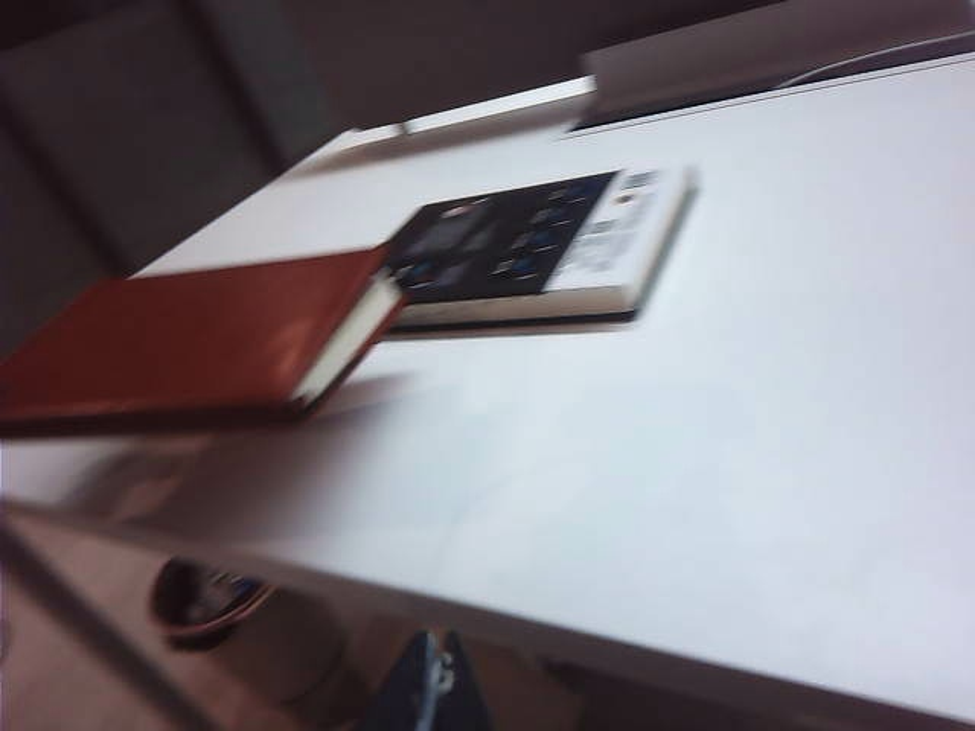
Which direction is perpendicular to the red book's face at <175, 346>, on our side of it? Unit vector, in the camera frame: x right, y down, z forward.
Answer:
x=-0.26, y=-0.77, z=-0.58
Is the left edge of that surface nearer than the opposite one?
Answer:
No
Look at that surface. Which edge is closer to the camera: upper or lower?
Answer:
Lower
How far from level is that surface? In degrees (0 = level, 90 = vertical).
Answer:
6 degrees
